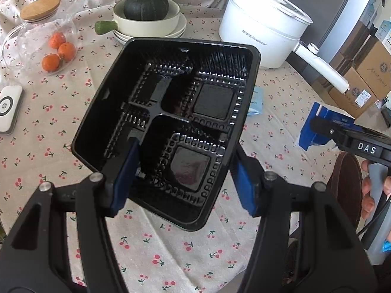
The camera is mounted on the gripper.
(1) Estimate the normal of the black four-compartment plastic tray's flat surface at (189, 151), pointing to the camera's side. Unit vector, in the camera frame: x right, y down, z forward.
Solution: (-0.27, -0.17, -0.95)
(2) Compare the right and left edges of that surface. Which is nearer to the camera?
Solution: the right edge
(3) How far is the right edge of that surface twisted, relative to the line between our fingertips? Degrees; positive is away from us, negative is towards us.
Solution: -21
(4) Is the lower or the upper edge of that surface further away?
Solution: the upper edge
